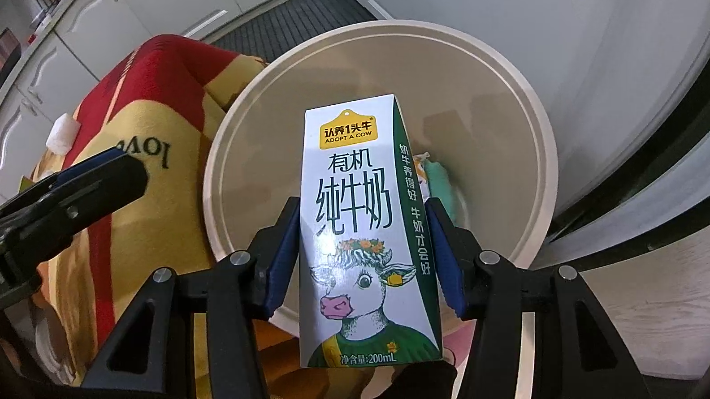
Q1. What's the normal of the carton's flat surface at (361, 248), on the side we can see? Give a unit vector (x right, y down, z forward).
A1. (-0.21, -0.42, -0.88)

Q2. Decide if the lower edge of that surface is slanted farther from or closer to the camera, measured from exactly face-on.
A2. closer to the camera

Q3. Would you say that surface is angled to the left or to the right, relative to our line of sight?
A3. to the left

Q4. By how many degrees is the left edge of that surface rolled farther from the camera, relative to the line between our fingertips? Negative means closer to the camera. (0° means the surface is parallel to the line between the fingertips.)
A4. 12

